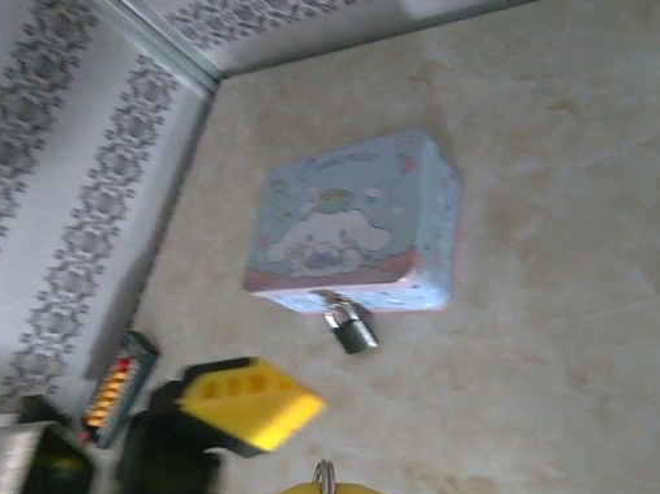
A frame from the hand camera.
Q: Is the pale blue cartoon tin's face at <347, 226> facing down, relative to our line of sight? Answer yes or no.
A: No
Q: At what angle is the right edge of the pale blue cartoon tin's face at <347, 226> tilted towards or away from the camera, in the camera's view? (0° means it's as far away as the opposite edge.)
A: 39° towards the camera
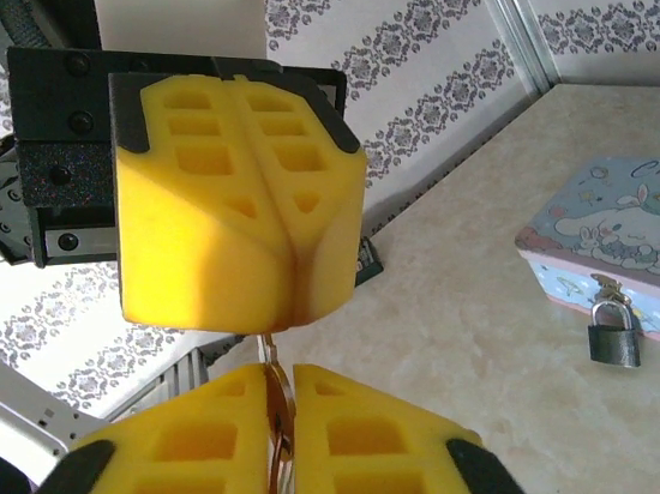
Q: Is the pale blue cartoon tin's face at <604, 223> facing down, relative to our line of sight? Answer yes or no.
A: No
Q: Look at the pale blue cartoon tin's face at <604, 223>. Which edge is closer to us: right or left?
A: The right edge
